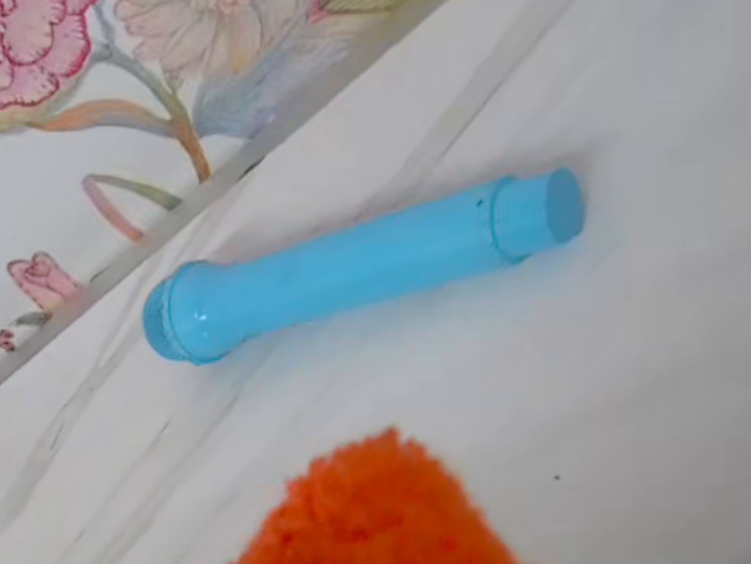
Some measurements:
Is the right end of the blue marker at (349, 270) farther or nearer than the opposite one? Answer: Nearer.
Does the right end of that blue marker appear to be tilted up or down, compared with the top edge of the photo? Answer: Up.
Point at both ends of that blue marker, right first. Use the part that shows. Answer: (583, 200) and (145, 331)
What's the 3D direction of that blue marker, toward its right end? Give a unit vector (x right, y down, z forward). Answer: x=0.78, y=-0.16, z=-0.60
